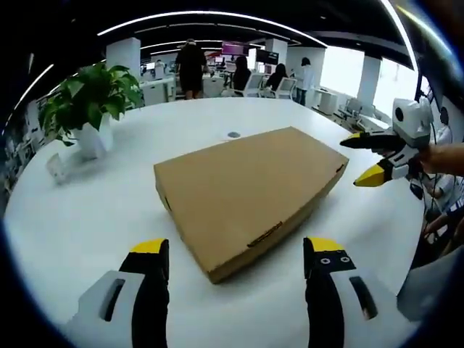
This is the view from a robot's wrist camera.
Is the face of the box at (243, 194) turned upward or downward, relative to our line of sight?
Upward
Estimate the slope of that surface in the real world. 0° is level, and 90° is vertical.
0°
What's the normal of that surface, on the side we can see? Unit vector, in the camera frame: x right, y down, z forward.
(0.05, -0.76, -0.65)
